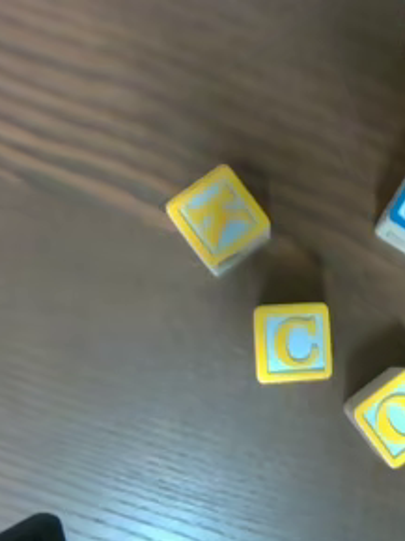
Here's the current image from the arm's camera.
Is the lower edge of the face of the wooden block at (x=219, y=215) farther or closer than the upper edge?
closer
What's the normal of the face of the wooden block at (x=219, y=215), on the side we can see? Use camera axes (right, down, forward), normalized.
(-0.09, -0.13, -0.99)
